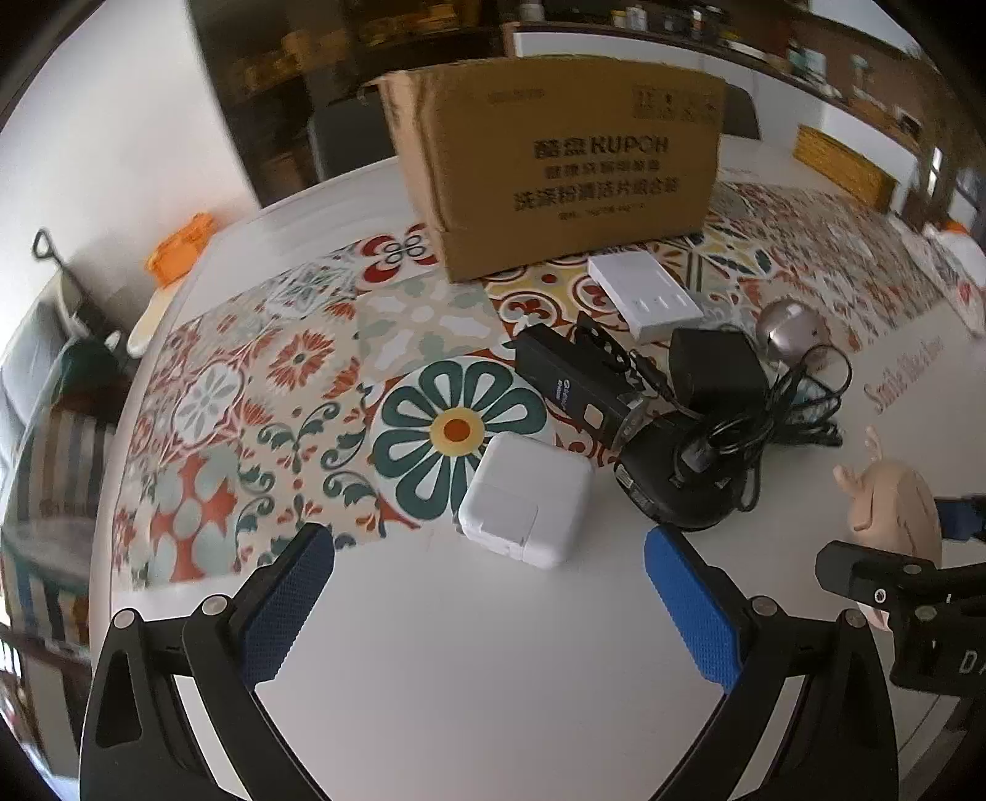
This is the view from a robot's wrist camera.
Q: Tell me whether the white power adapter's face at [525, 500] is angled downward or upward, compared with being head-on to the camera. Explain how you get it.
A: Normal (right, down, forward): (-0.07, -0.56, -0.82)
Result: Up
